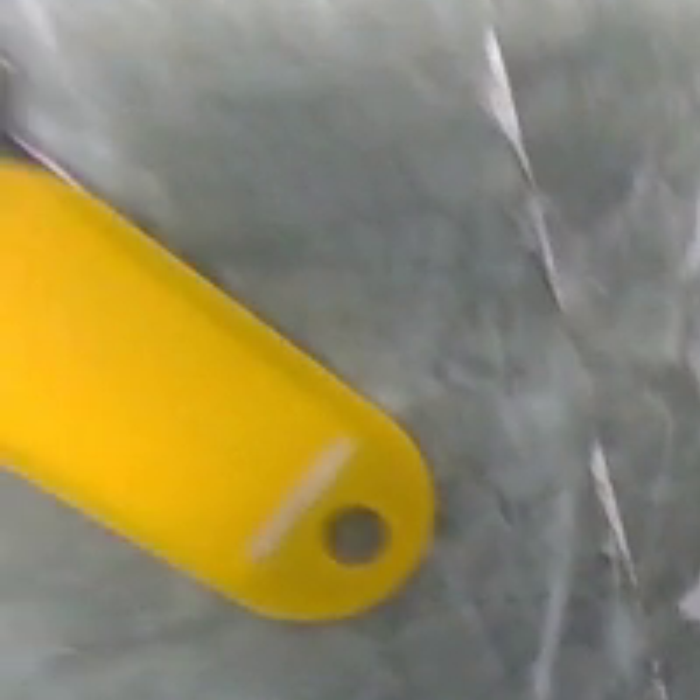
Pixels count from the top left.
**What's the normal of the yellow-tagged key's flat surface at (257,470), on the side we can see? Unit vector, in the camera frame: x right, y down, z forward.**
x=0.34, y=0.07, z=-0.94

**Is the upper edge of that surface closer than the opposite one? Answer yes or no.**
yes

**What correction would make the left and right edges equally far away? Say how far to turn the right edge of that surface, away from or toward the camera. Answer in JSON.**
{"turn": "toward", "degrees": 17}

